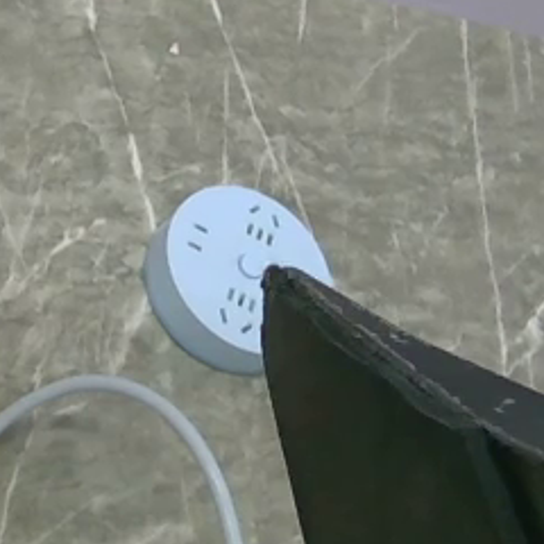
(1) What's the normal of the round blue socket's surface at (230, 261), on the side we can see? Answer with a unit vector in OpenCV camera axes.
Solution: [0.51, -0.42, -0.75]
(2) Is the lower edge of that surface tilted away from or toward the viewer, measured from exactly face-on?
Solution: Toward
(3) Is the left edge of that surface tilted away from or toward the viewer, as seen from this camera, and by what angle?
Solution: 32° toward
